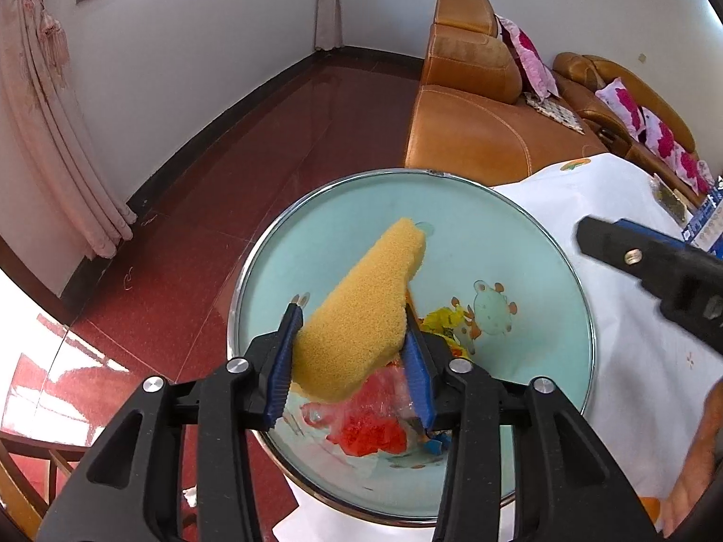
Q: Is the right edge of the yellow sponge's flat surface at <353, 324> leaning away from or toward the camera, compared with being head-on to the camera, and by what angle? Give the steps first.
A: Normal (right, down, forward): (-0.06, -0.48, -0.87)
Result: toward by 5°
